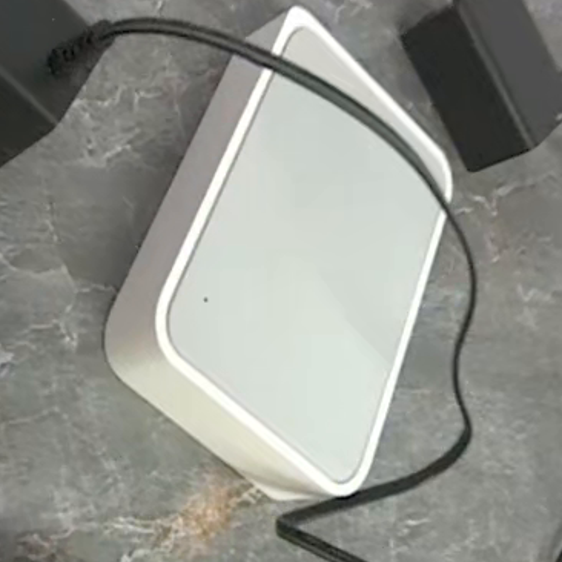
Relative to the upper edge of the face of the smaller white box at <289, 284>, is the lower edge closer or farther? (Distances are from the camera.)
closer

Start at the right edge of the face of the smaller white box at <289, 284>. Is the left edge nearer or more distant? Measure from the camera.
nearer

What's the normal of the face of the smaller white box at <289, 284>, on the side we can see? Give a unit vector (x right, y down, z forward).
(0.65, -0.21, -0.73)

